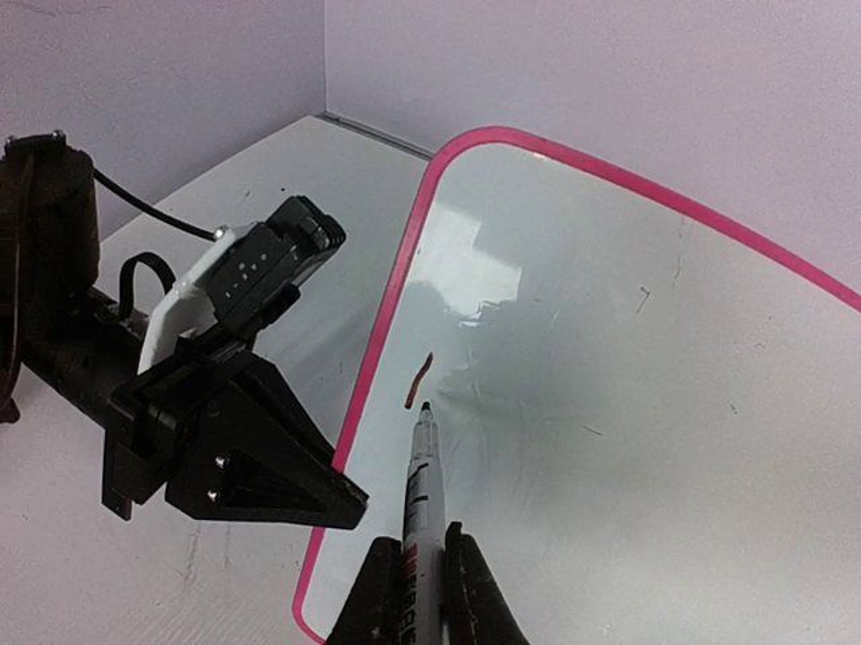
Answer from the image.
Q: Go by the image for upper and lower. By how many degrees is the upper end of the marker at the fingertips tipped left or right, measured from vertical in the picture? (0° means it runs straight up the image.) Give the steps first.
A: Ends: upper x=425, y=402; lower x=424, y=644
Result: 0°
